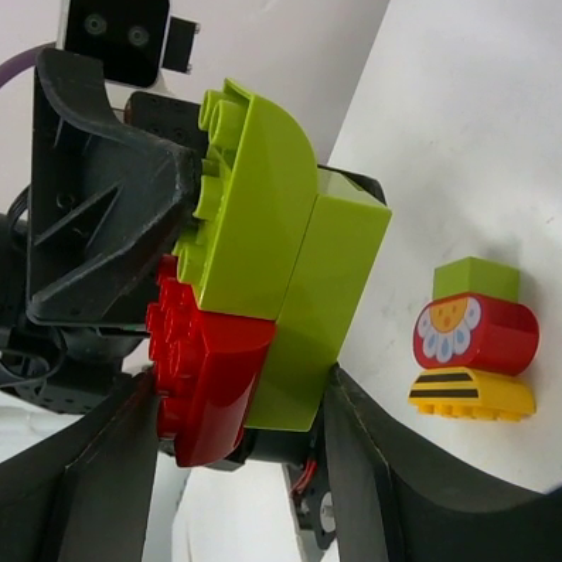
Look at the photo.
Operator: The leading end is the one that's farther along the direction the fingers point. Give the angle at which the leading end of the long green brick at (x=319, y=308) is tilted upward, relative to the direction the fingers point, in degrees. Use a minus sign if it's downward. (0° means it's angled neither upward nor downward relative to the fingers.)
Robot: 62
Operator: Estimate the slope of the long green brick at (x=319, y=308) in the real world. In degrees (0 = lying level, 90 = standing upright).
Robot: 2°
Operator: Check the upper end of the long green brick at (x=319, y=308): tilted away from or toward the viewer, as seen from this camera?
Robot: toward the viewer
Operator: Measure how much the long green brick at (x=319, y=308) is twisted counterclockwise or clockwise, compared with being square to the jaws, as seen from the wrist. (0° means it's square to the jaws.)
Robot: clockwise by 18°
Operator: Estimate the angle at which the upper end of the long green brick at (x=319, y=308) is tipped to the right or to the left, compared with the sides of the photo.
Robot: to the right by 18°
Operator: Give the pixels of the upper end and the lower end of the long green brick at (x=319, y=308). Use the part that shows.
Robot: (x=361, y=179) and (x=277, y=436)
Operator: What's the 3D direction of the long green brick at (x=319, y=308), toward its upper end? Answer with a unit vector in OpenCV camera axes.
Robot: x=0.27, y=-0.91, z=-0.31
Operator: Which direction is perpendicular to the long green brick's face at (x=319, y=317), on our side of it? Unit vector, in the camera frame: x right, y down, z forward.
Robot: x=0.22, y=0.38, z=-0.90
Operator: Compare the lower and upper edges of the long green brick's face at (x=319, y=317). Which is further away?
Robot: the lower edge
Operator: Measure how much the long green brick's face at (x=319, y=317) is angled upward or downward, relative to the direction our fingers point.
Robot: upward by 24°
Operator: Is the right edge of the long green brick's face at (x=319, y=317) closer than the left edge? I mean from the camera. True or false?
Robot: false
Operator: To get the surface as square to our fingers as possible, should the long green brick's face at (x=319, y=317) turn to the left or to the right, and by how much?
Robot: turn it to the left by 12°
